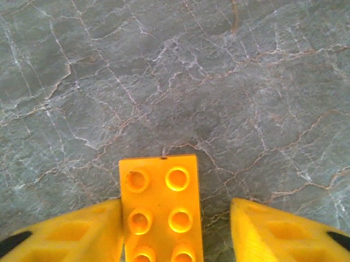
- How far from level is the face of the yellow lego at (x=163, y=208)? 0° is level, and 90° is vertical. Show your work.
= Normal (right, down, forward): [-0.06, 0.02, -1.00]
Up: [-0.06, -0.01, -1.00]
Result: 2 deg.
